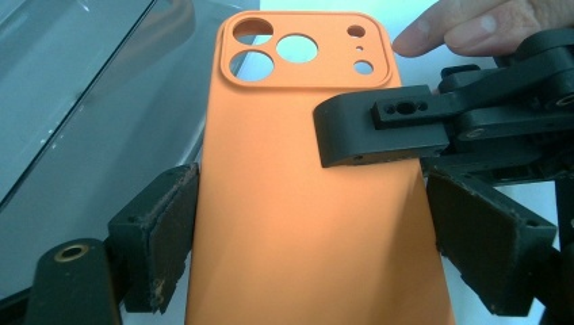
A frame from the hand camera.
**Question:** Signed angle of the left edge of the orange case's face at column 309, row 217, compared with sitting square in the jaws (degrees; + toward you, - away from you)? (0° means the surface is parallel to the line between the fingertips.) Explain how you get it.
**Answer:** Normal (right, down, forward): [0.01, -0.31, -0.95]
Line between the fingertips: [1.00, 0.00, 0.00]
Result: 1

